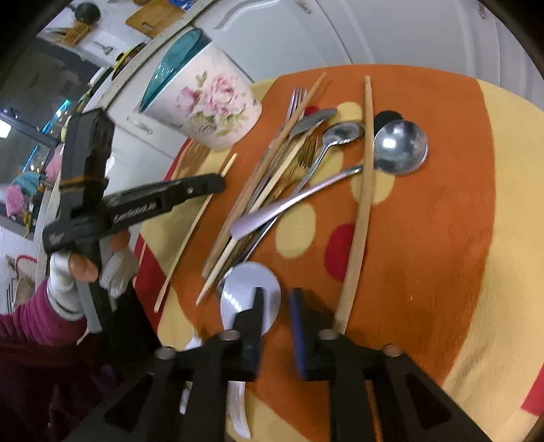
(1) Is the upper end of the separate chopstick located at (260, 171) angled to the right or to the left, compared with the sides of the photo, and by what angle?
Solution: 31 degrees right
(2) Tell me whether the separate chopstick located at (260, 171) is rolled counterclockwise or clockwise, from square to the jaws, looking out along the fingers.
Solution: CW
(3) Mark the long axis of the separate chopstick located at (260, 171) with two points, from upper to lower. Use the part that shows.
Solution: (326, 73) and (202, 276)
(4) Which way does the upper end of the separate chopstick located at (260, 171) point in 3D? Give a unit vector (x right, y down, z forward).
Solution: x=0.49, y=-0.87, z=0.05
